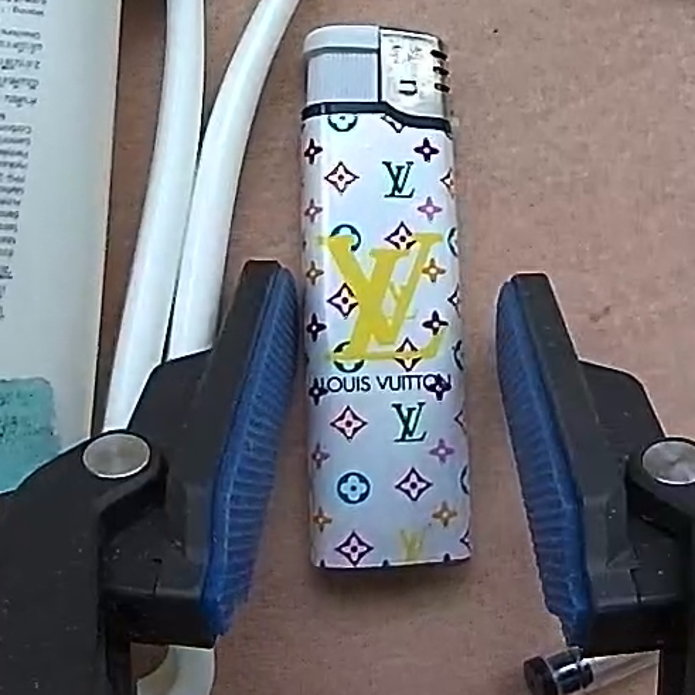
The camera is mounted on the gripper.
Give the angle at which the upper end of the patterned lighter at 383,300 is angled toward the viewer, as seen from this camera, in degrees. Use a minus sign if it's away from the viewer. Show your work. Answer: Ends: upper 380,27; lower 386,571
Axis, lower to upper (right, down, forward): x=0.00, y=-1.00, z=0.05
Result: -6
